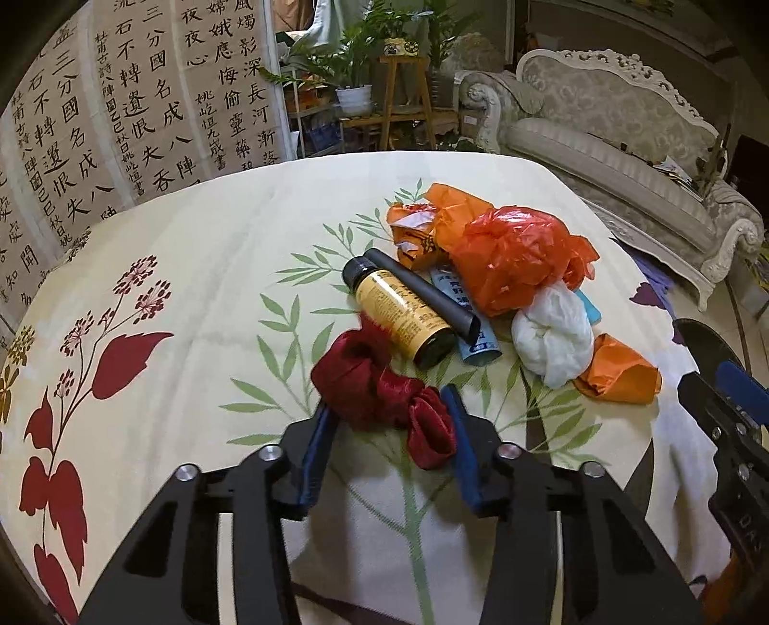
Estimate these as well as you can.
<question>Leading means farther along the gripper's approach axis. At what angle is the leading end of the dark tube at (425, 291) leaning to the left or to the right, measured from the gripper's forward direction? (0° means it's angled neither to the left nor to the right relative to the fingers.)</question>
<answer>38 degrees left</answer>
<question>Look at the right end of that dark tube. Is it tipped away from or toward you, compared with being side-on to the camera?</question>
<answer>toward</answer>
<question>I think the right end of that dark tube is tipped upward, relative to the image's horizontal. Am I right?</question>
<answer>no</answer>
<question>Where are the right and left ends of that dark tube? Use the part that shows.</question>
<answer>(481, 335) and (368, 248)</answer>
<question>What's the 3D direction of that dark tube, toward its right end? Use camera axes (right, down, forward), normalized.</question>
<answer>x=0.56, y=0.54, z=-0.63</answer>
